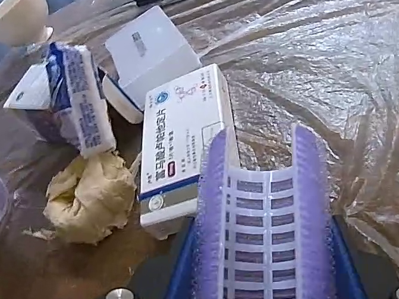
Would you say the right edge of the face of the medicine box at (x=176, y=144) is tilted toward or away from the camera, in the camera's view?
toward
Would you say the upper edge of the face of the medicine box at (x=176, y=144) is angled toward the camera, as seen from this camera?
no
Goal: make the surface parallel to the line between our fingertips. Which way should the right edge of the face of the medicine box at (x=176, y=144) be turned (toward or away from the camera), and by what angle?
turn it away from the camera by 20°
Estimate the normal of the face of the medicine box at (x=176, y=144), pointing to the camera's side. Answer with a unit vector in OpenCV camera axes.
(-0.47, -0.51, -0.72)
